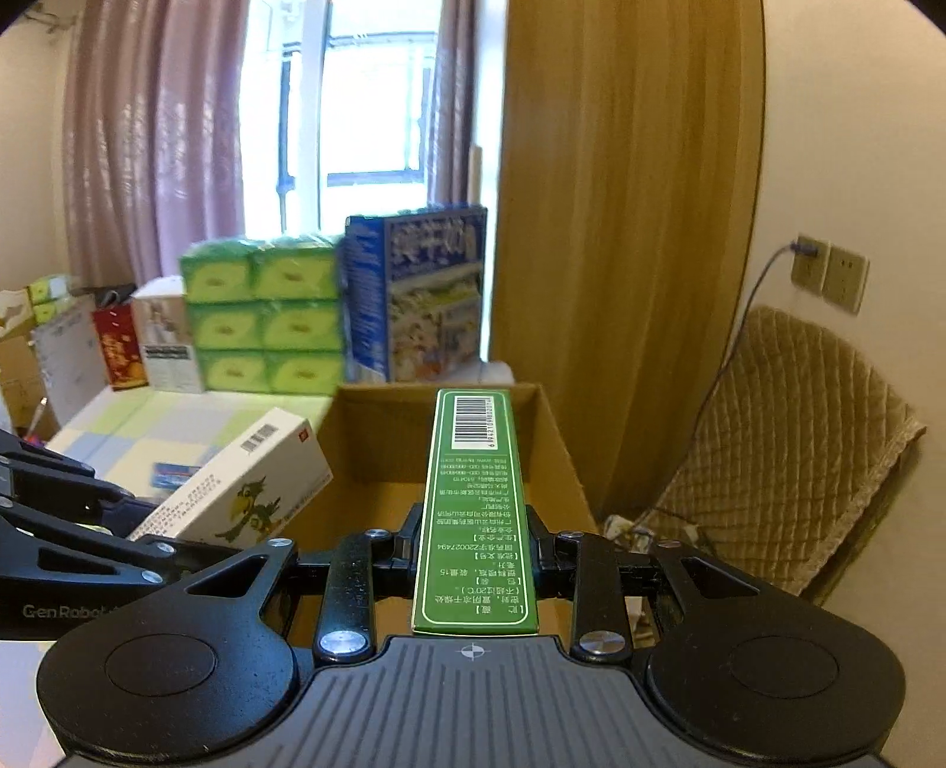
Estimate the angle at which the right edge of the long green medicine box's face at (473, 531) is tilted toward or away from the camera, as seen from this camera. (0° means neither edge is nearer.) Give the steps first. Normal (right, down, forward): [-0.01, -0.88, -0.48]
Result: 1 degree toward
